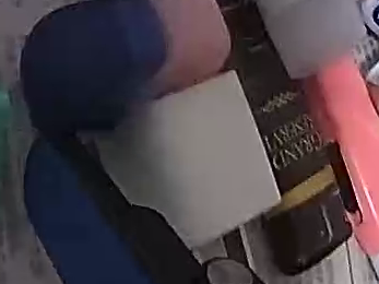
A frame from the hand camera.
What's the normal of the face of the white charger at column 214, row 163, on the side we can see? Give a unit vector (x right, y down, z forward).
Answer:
(0.58, -0.26, -0.77)
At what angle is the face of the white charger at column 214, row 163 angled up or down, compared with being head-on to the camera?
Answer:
17 deg up
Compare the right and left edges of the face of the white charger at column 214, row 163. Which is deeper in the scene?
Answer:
right
